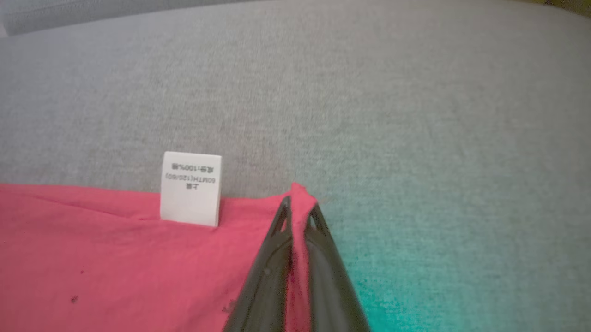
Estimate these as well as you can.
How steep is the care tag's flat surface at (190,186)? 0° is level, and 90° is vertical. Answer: 36 degrees
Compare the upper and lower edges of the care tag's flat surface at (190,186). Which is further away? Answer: lower
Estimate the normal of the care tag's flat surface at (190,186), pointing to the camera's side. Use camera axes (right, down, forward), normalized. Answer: x=-0.06, y=0.12, z=-0.99
